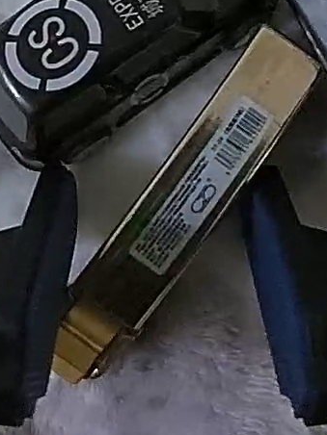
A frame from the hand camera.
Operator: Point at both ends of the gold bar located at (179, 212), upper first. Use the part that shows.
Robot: (292, 41) and (59, 375)
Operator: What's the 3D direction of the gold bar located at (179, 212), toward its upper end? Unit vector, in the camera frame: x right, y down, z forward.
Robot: (0.57, -0.82, -0.03)
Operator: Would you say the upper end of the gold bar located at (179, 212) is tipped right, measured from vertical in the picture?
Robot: yes
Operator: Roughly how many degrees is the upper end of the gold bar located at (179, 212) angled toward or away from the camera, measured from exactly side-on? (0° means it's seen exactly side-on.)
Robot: toward by 1 degree
